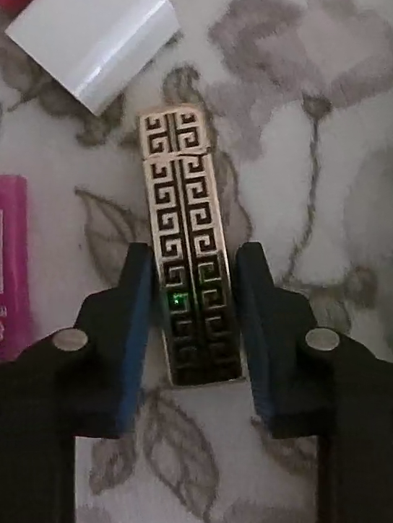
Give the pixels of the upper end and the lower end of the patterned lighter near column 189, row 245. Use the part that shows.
column 171, row 105 and column 207, row 383
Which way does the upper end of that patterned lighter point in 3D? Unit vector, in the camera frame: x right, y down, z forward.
(-0.13, -0.99, 0.09)
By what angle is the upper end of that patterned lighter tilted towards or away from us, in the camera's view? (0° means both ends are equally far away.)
Away by 8 deg
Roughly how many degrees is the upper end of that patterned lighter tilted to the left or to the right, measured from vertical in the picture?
Left by 7 deg
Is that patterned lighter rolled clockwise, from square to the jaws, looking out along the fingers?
No
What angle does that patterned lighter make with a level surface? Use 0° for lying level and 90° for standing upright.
1 deg
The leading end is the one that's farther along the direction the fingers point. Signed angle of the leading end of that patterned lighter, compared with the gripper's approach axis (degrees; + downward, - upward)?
-54
